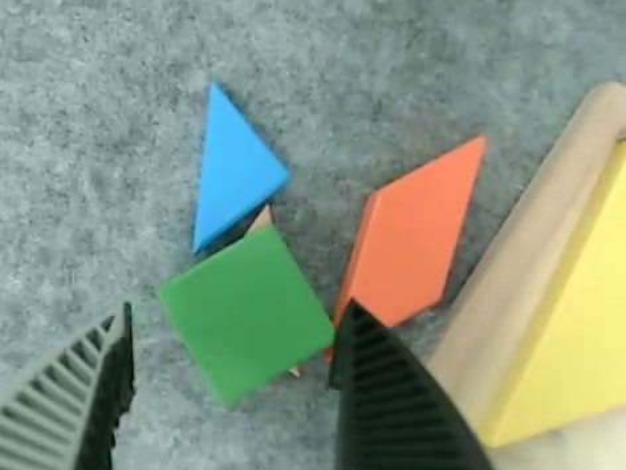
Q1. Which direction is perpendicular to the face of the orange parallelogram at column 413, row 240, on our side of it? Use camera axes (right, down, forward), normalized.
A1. (0.21, 0.00, -0.98)

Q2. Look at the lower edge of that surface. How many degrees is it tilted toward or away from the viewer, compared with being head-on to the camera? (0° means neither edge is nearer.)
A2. 1 degree away

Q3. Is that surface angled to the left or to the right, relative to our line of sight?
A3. right

